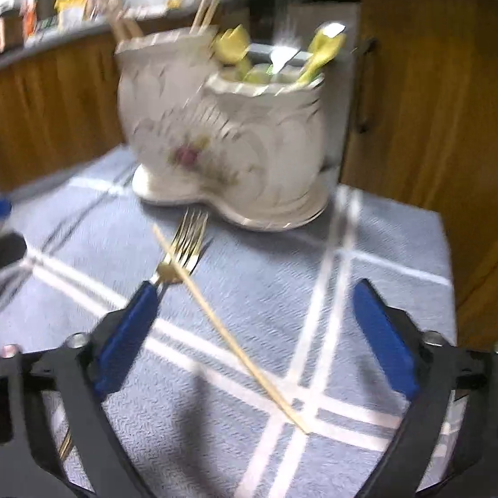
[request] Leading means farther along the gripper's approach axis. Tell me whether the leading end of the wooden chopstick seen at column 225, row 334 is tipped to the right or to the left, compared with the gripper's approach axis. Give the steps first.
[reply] Ends: upper column 151, row 225; lower column 310, row 432
Axis, lower to upper (right, down, forward): (-0.59, -0.60, 0.54)
Fingers: (0.01, -0.38, 0.92)
Result: left
